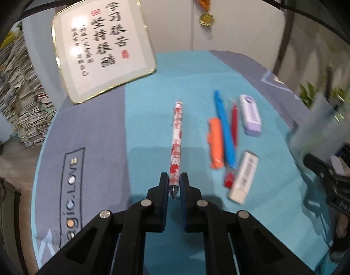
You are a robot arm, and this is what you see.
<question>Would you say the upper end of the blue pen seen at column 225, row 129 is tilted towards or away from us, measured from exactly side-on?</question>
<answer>away</answer>
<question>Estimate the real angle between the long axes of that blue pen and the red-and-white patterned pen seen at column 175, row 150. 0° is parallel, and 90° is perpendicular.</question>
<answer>4 deg</answer>
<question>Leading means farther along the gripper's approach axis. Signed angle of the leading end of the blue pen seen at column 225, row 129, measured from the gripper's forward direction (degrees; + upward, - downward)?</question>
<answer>36</answer>
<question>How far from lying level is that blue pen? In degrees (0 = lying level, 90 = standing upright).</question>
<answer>4 deg</answer>
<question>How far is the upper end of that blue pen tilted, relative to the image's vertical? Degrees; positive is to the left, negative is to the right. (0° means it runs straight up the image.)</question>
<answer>13</answer>
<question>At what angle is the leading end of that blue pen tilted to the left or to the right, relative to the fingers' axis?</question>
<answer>right by 6 deg</answer>
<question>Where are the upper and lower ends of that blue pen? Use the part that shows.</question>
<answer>column 214, row 90 and column 233, row 168</answer>
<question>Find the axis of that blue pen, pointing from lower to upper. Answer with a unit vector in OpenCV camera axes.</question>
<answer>(0.08, -0.75, 0.65)</answer>
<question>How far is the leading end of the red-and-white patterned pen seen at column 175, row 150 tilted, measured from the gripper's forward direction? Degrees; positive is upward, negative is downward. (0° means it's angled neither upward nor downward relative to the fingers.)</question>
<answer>39</answer>
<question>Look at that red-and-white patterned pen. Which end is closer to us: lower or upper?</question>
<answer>lower</answer>
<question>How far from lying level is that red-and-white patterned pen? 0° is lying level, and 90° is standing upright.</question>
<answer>1 deg</answer>
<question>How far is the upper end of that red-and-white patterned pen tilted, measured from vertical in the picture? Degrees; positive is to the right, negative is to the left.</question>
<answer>3</answer>
